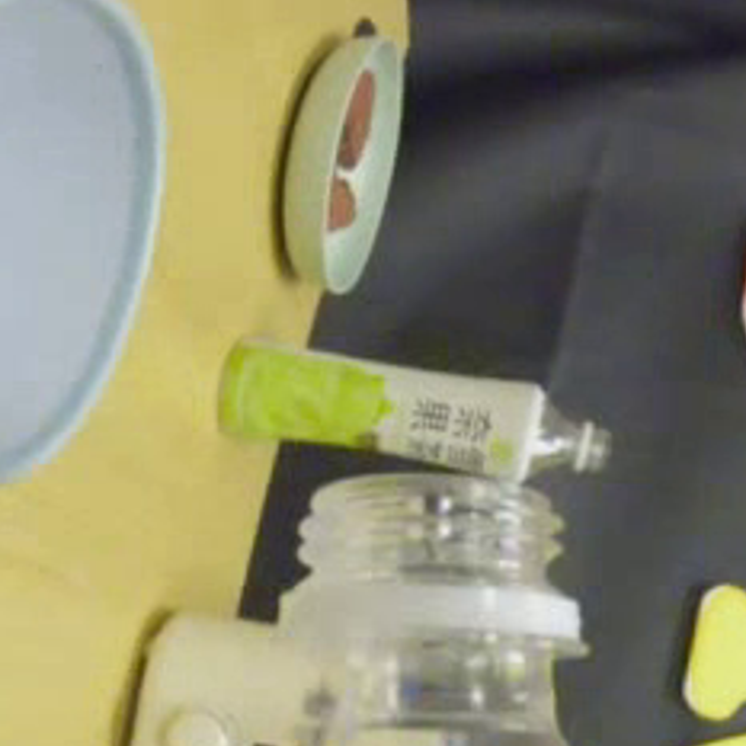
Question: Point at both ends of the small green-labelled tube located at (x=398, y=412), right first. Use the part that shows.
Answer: (x=574, y=448) and (x=220, y=385)

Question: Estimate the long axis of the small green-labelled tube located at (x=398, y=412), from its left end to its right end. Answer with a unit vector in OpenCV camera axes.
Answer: (0.96, 0.20, -0.19)

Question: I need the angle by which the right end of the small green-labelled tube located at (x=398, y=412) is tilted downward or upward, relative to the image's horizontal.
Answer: 10° down

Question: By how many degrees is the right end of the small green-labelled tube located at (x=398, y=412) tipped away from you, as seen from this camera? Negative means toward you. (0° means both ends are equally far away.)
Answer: -9

